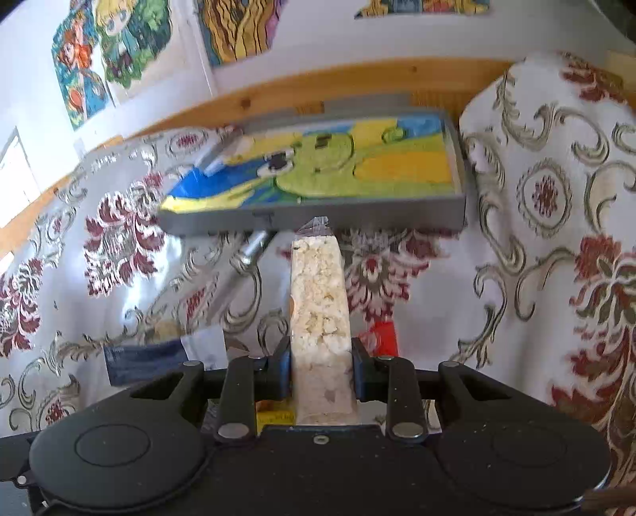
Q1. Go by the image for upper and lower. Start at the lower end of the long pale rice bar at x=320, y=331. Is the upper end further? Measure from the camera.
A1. yes

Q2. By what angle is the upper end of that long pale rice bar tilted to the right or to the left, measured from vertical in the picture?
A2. left by 4 degrees

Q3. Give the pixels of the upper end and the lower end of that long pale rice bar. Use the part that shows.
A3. x=314, y=236 and x=327, y=425

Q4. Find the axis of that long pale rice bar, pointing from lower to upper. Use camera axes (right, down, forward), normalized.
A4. (-0.05, -0.73, 0.69)

